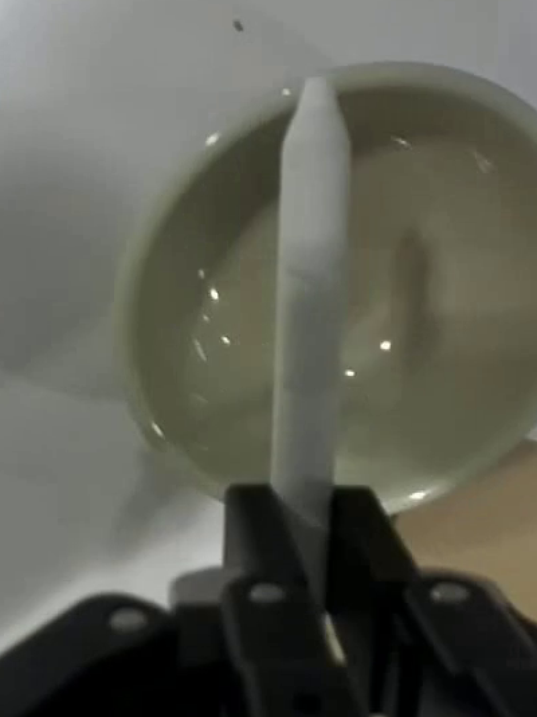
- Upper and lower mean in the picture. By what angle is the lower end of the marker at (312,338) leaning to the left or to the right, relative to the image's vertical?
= Left by 2°.
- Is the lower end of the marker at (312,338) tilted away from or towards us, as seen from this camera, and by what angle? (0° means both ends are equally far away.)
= Away by 6°.
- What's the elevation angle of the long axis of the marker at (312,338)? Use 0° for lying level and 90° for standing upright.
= 17°.
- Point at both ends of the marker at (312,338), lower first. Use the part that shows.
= (301,583) and (323,78)
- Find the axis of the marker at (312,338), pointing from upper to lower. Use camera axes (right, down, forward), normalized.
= [-0.03, 0.99, 0.12]
